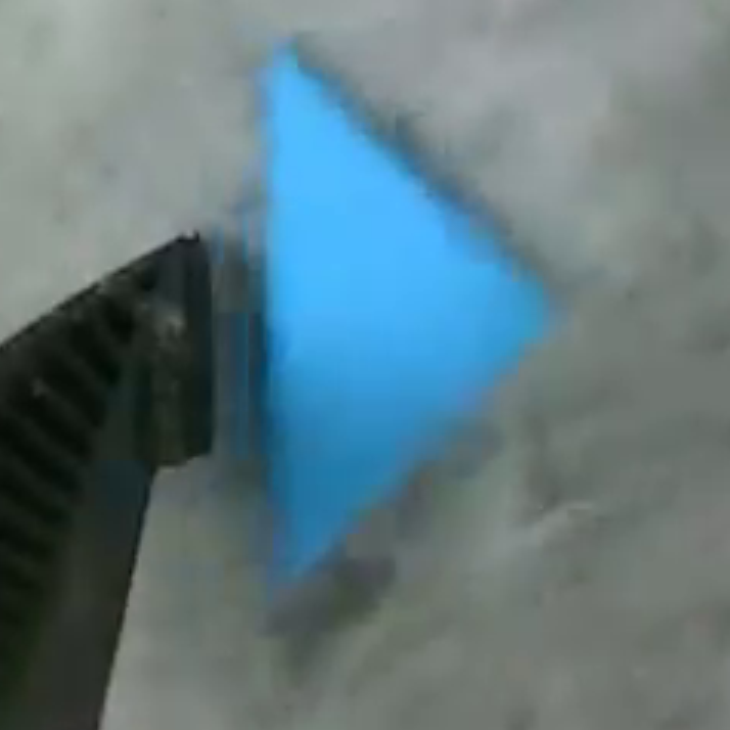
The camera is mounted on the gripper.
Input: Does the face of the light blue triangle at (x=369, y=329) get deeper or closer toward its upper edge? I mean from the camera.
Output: Closer.
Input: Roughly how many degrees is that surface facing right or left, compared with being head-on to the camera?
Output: 5° right.
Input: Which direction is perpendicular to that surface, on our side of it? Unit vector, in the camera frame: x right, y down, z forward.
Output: x=0.09, y=0.39, z=-0.92
